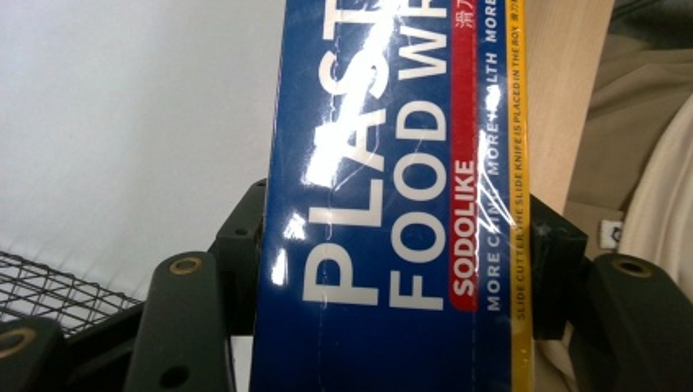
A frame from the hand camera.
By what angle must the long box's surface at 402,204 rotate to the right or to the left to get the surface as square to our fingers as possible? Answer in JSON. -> {"turn": "right", "degrees": 4}
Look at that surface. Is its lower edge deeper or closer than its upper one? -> Closer
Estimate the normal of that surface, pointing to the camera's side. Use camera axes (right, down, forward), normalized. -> x=-0.06, y=-0.18, z=-0.98
